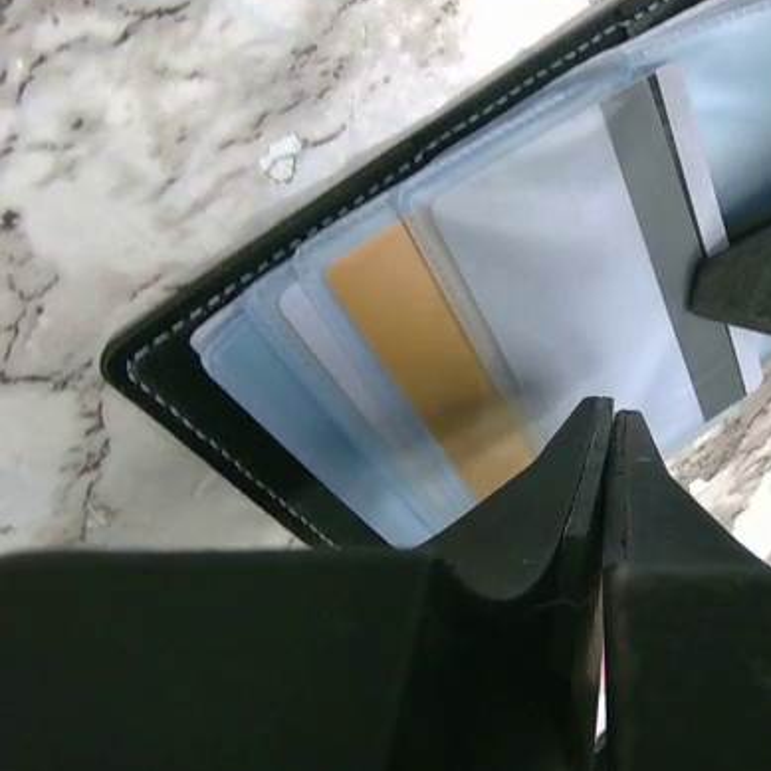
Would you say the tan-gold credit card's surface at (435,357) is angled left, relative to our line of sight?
no

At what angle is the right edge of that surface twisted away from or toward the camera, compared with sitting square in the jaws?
away by 31°

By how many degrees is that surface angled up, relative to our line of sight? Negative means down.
-28

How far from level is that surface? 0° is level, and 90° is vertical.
4°

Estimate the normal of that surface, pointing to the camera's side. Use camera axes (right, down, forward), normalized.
x=0.27, y=0.48, z=-0.84

